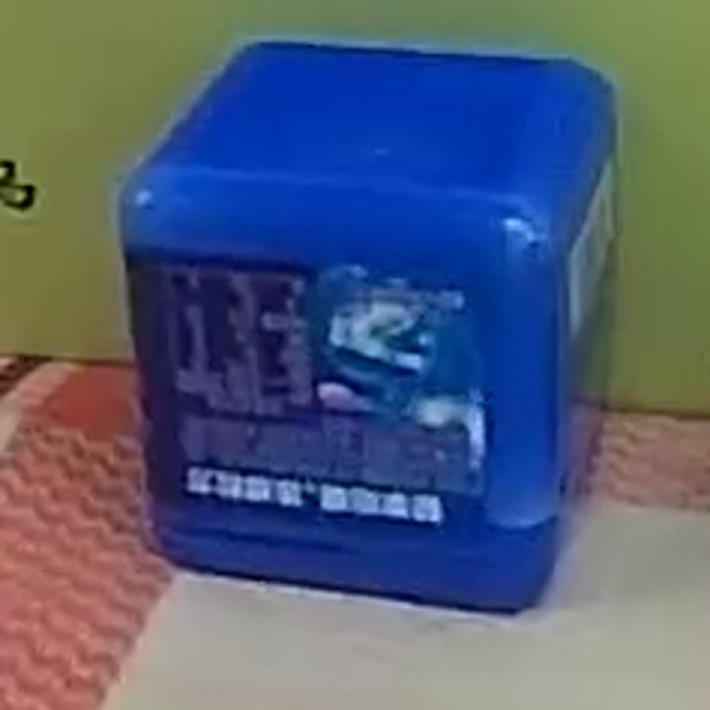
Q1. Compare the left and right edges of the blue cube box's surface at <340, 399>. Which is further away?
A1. the left edge

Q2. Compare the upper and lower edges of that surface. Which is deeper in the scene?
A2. the lower edge

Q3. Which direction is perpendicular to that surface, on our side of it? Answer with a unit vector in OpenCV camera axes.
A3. [-0.24, 0.45, -0.86]

